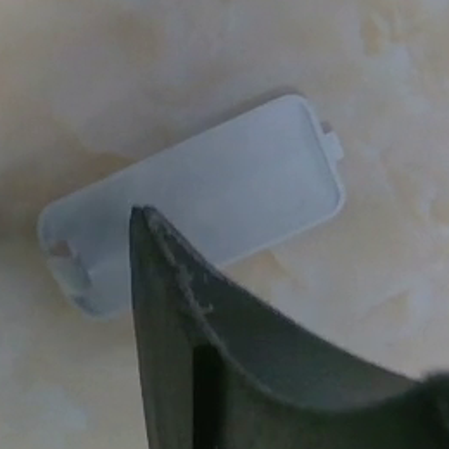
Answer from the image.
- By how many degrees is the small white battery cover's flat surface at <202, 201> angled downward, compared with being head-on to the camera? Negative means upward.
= 18
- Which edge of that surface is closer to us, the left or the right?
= The left edge
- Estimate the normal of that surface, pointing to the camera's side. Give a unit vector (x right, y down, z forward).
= x=0.24, y=0.34, z=-0.91
